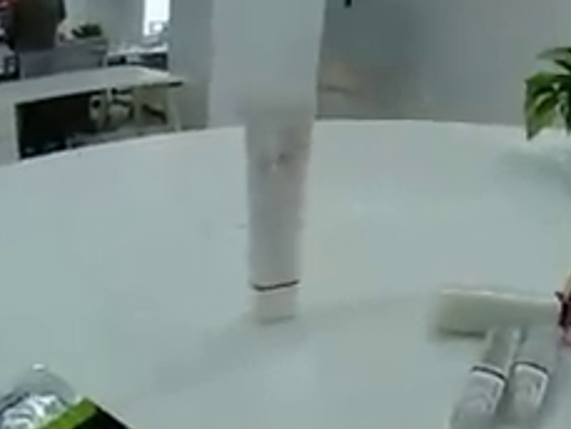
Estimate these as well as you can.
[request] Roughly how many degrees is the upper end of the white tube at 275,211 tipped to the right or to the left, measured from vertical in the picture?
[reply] 2 degrees right
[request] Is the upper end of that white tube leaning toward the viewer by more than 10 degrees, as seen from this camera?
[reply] yes
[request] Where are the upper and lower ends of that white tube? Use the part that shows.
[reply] 280,103 and 272,320
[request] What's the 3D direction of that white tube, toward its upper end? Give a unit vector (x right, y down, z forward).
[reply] x=0.04, y=-0.95, z=-0.31
